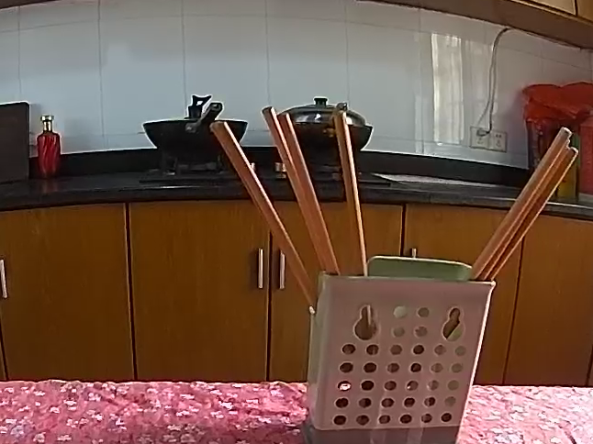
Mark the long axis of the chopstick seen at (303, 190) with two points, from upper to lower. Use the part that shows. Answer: (271, 105) and (332, 275)
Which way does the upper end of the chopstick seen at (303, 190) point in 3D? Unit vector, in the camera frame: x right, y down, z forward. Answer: [-0.29, -0.82, -0.49]
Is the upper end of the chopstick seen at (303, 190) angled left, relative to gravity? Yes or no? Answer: yes
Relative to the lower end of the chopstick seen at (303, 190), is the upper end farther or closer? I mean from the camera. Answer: closer
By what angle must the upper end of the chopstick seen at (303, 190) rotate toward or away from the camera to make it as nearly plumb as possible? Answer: turn it away from the camera by 25°
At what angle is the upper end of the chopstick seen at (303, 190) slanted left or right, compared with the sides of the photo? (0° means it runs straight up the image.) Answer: left by 20°
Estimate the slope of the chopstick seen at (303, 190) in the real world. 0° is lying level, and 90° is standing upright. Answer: 59°
